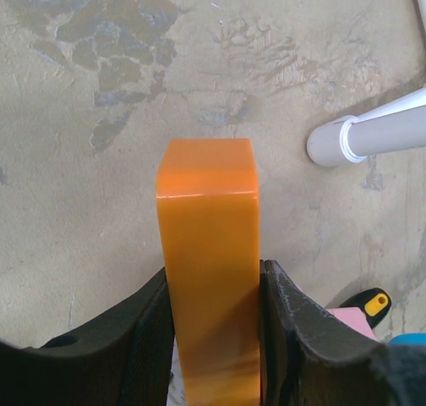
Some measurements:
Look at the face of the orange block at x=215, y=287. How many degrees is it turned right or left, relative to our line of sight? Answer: 2° right
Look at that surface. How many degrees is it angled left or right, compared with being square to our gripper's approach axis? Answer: 4° right
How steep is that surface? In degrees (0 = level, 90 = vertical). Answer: 39°
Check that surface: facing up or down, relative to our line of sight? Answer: down
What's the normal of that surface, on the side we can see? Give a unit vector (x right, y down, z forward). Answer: (0.01, 0.52, -0.86)
